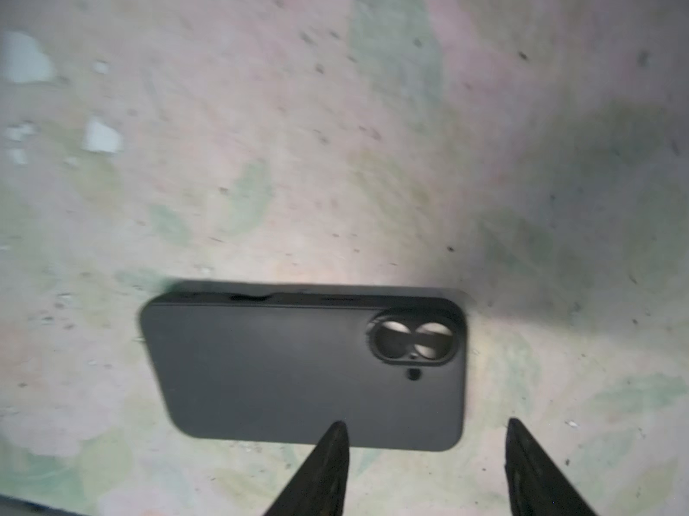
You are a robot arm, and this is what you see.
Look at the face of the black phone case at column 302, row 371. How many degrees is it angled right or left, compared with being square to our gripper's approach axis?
left by 4 deg
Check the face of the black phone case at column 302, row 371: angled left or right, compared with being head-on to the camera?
left
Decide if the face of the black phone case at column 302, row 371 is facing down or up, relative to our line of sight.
down
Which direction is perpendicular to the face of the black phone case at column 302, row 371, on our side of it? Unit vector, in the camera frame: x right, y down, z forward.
x=-0.29, y=0.28, z=-0.92
